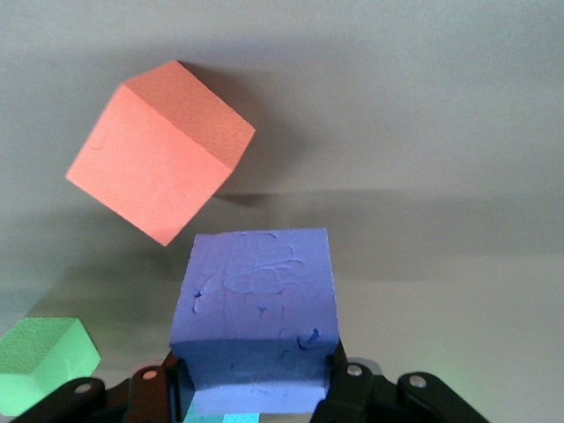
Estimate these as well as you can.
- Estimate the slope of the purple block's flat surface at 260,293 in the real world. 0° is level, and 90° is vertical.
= 83°
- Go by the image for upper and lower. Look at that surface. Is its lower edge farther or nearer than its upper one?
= nearer
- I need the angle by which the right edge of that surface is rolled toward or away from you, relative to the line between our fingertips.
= 2° toward
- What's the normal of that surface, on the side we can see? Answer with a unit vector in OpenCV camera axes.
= [-0.05, -0.78, -0.62]
